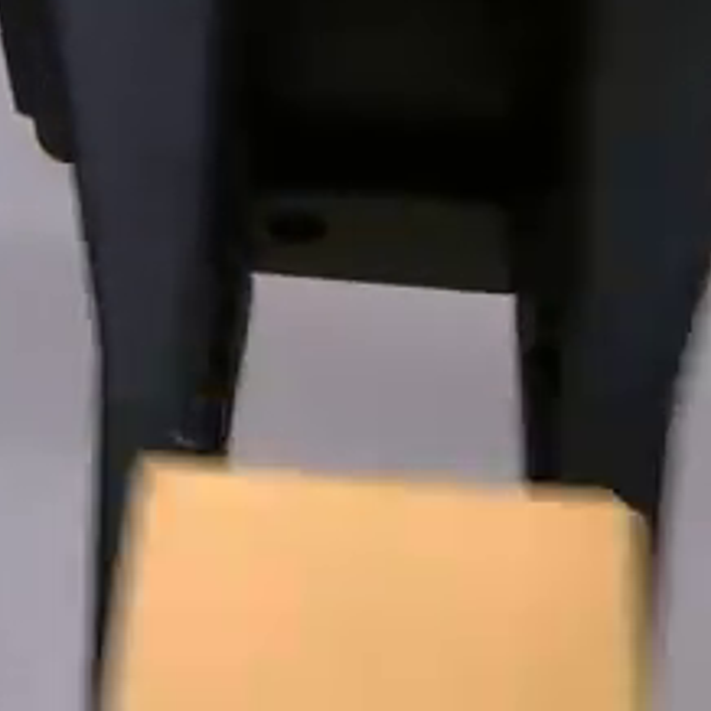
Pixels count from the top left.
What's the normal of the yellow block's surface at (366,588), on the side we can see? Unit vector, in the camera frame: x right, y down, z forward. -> (0.02, -0.30, -0.95)
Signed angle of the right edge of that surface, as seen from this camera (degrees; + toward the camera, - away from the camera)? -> -2
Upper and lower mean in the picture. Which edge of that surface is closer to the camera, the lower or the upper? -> The lower edge.
